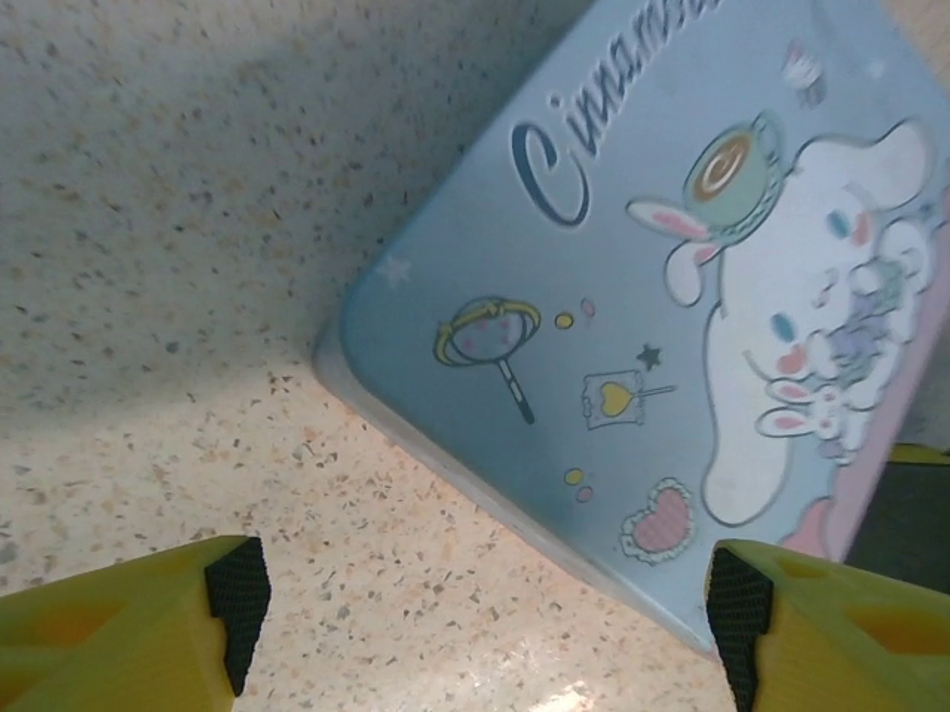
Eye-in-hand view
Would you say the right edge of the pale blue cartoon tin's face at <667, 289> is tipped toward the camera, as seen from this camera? no
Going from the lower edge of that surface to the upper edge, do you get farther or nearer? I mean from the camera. farther
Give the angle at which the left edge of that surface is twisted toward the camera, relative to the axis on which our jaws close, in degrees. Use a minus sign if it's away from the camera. 22
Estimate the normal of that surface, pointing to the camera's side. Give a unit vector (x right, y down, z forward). (0.35, -0.08, -0.93)
